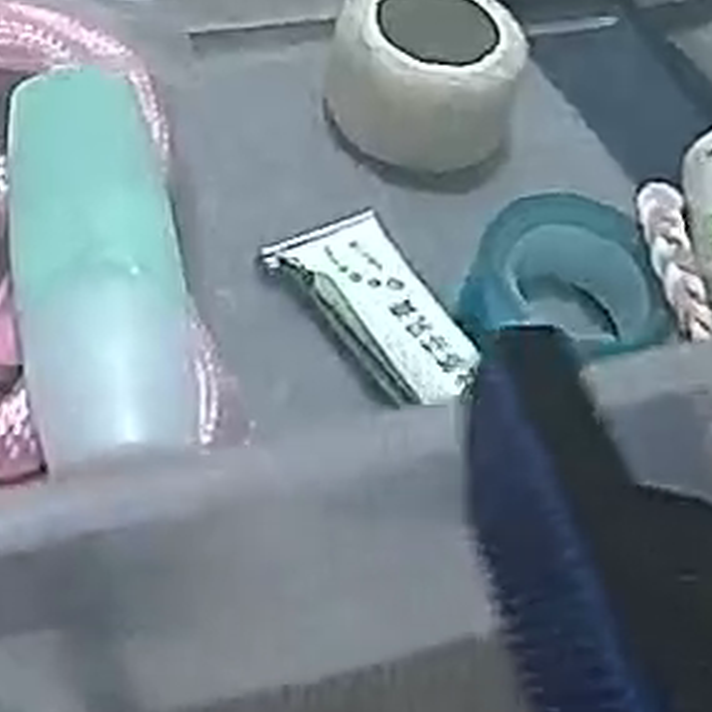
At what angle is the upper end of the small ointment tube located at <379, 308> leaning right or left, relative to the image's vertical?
40 deg left.

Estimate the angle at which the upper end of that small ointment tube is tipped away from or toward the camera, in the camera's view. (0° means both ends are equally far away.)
18 deg away.

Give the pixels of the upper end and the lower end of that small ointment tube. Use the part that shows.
<302, 215> and <456, 400>

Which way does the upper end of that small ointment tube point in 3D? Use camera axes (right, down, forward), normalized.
x=-0.60, y=-0.75, z=0.29

